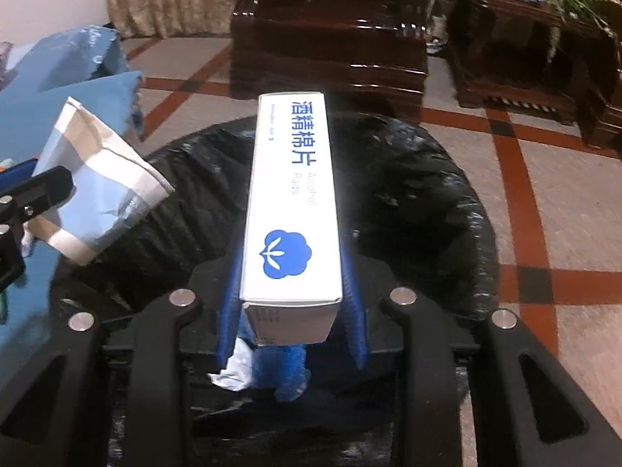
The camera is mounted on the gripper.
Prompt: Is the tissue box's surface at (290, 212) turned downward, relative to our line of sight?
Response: No

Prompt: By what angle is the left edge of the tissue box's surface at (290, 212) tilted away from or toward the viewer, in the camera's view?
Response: 3 degrees away

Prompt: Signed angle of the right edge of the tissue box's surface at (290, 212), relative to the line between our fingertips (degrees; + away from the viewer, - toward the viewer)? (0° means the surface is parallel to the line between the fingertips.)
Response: -3

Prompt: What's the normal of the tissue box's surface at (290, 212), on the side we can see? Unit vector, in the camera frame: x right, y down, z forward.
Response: x=0.00, y=-0.52, z=-0.85

